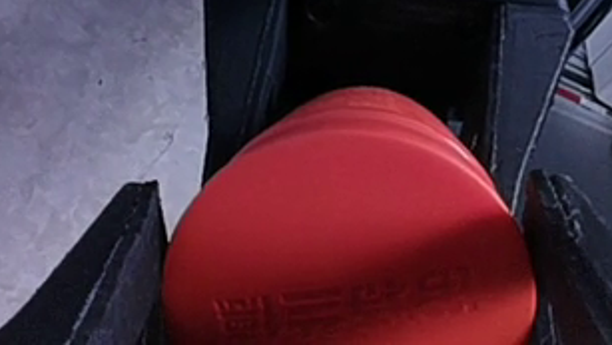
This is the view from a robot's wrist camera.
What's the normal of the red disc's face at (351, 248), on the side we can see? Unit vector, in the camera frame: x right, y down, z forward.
(-0.07, 0.12, -0.99)

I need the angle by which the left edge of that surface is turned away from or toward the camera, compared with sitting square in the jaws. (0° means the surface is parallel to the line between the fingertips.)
1° away

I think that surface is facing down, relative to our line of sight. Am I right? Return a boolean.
true

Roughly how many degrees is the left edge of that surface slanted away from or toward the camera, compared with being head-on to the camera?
1° away

